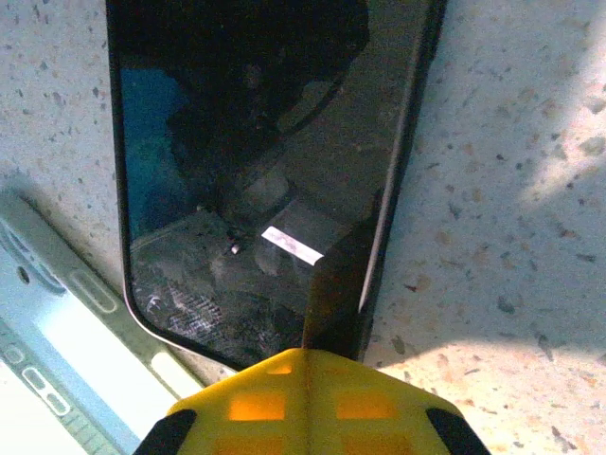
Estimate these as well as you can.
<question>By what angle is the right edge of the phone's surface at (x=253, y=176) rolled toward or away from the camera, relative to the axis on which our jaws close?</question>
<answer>20° toward.</answer>
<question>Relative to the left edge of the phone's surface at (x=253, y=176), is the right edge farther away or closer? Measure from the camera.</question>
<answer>Closer.</answer>
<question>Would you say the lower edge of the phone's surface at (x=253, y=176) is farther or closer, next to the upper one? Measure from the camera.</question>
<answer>Farther.</answer>
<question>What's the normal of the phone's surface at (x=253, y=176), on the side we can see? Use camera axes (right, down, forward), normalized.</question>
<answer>x=-0.35, y=0.29, z=-0.89</answer>
